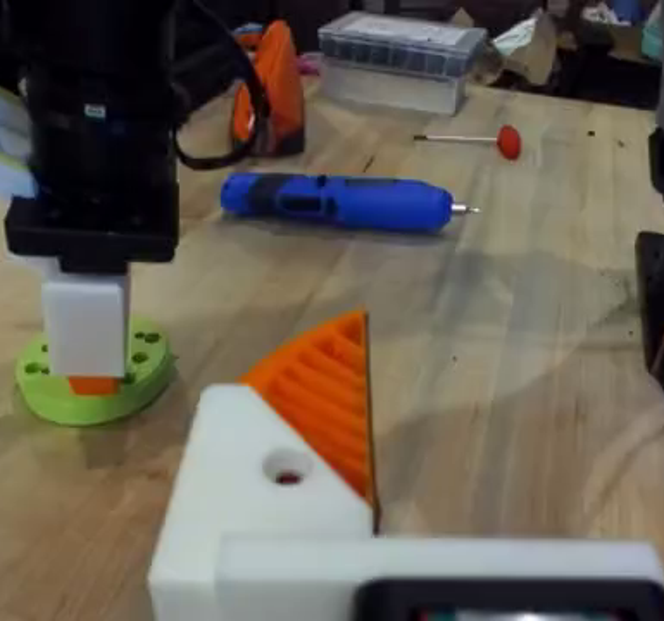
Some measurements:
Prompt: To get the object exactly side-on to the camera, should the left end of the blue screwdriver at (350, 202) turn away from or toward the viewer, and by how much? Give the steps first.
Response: Ends: left (221, 192); right (476, 212)
Axis, right to left (right, down, forward): (-0.99, -0.09, 0.14)
Result: Turn it 7° toward the viewer.

